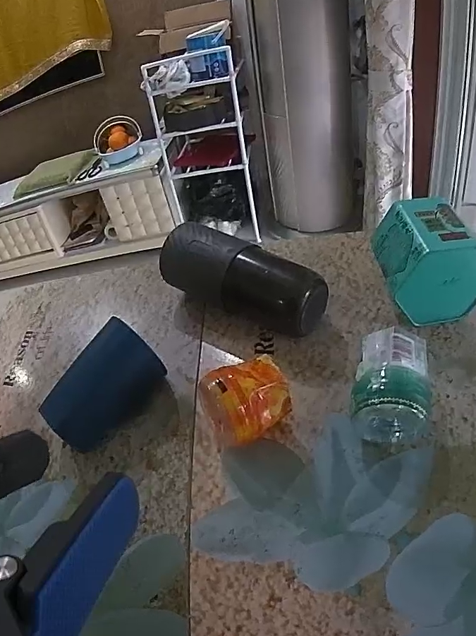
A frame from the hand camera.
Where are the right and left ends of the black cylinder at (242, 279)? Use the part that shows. (321, 316) and (163, 244)
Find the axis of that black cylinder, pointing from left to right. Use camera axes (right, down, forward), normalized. x=0.80, y=0.40, z=-0.45
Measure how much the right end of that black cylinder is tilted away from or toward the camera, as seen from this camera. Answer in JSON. {"direction": "toward", "degrees": 29}
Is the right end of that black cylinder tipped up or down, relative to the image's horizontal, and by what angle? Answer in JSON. {"direction": "down", "degrees": 24}
